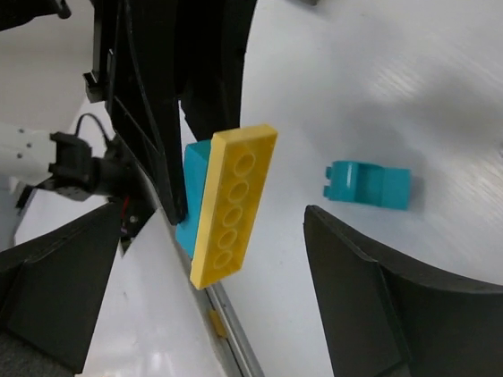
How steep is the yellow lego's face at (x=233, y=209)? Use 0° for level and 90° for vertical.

87 degrees

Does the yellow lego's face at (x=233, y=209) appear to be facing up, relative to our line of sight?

no

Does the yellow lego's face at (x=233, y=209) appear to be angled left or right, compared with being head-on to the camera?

right

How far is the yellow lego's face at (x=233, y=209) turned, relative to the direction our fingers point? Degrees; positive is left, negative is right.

-32

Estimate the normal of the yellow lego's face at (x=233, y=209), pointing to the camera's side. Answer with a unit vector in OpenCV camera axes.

x=0.56, y=0.52, z=-0.64

